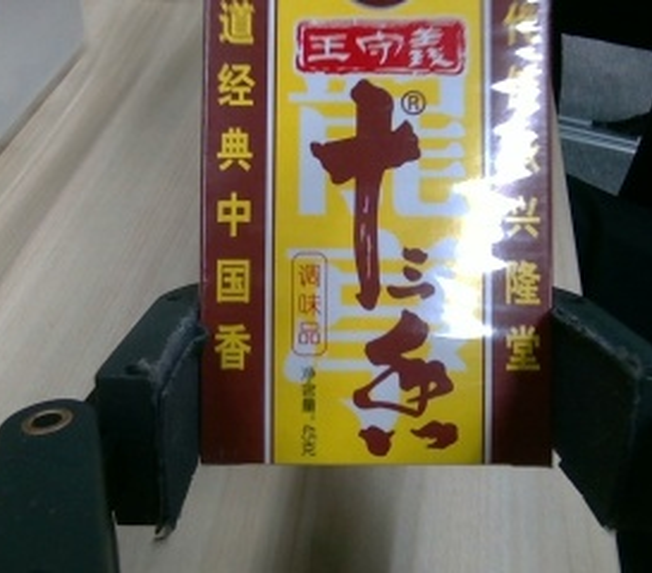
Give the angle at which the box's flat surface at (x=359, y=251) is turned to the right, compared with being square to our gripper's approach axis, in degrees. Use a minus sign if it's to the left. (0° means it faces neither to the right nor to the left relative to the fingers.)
-2
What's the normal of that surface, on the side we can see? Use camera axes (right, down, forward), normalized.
[-0.03, 0.00, -1.00]
